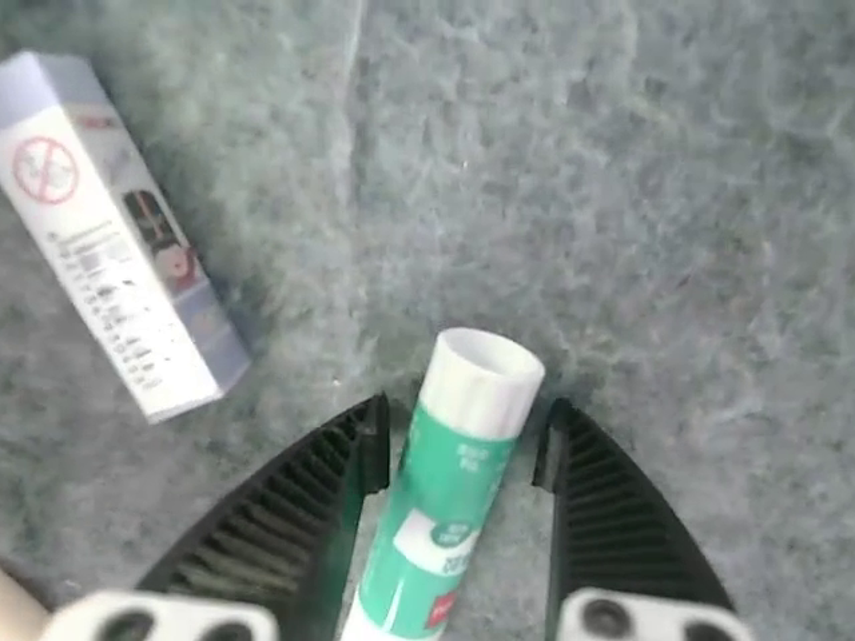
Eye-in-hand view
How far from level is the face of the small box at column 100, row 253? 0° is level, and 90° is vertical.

3°

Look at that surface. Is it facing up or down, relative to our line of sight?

Down

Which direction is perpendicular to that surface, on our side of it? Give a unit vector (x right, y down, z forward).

x=0.00, y=0.26, z=-0.97

